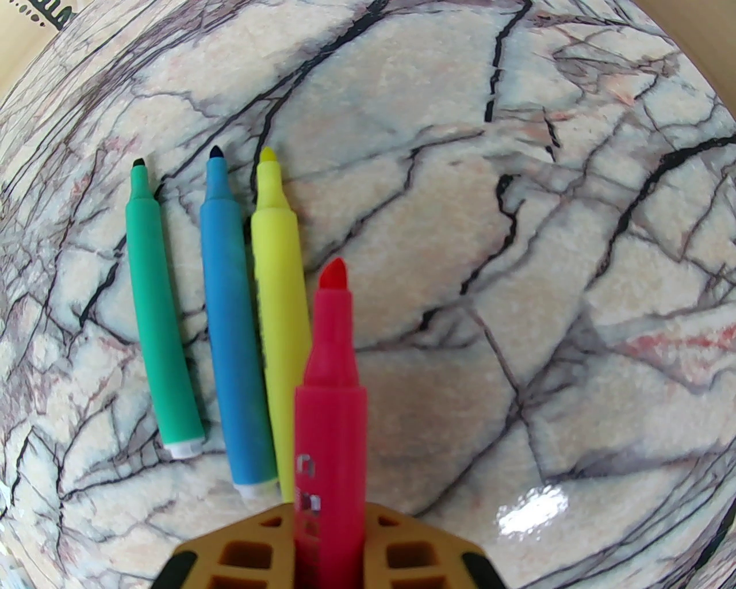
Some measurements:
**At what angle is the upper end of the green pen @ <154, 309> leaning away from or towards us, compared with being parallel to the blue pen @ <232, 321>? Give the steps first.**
Ends: upper <141, 158>; lower <187, 457>
Axis, lower to upper (right, down, forward): x=-0.28, y=-0.94, z=0.18
Other ends: upper <219, 146>; lower <260, 495>
Other axis, lower to upper: x=-0.18, y=-0.97, z=0.19
Result: 3 degrees away

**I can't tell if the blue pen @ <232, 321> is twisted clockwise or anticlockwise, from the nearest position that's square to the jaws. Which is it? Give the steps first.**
Ends: upper <219, 146>; lower <260, 495>
Axis, lower to upper (right, down, forward): x=-0.18, y=-0.97, z=0.19
Fingers: x=-0.08, y=-0.45, z=0.89
Result: anticlockwise

